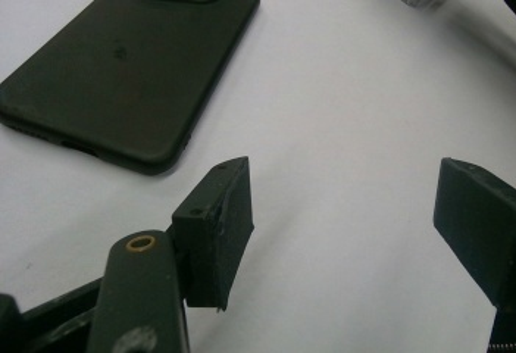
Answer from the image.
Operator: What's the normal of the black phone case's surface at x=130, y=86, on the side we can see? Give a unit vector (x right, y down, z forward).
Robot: x=0.20, y=-0.45, z=-0.87
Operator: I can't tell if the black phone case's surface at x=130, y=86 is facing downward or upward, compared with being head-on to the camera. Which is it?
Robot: up
